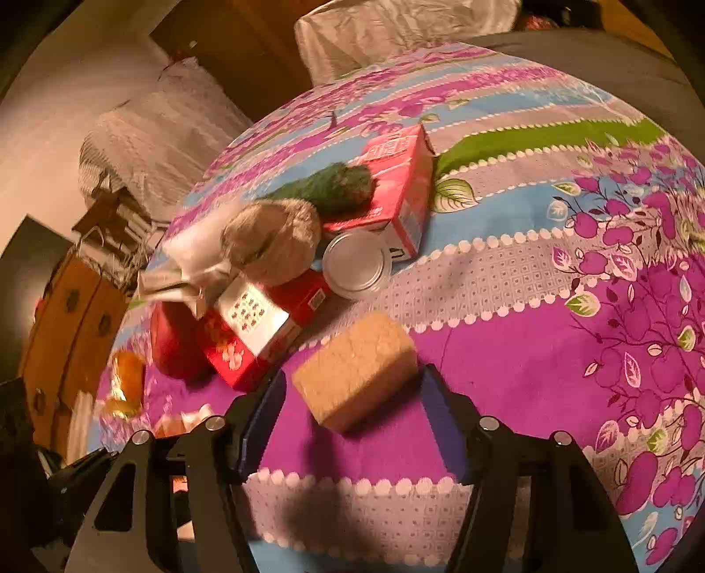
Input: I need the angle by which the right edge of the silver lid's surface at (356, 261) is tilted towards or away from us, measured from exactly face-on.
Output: away from us by 7°
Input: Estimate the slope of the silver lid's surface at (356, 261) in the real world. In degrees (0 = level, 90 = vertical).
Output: 60°
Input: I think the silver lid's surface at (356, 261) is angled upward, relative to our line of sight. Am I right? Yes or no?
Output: no
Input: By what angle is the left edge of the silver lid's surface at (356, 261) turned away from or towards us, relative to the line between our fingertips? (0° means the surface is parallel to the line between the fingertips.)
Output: towards us by 6°
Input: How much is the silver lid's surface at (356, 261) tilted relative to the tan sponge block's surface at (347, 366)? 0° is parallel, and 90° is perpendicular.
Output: 55°
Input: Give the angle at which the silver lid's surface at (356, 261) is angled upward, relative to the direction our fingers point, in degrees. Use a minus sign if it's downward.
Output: -3
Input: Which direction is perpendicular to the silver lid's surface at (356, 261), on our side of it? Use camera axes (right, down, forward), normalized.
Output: [0.10, 0.24, -0.96]
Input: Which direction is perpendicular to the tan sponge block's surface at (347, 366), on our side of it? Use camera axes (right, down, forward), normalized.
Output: [-0.33, -0.54, -0.77]
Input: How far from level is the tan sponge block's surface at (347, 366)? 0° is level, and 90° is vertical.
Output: 7°
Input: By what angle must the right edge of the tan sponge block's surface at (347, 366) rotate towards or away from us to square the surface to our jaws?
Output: turn it away from us by 19°
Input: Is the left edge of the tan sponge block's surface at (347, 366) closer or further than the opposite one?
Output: further
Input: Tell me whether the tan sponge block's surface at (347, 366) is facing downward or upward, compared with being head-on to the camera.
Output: upward
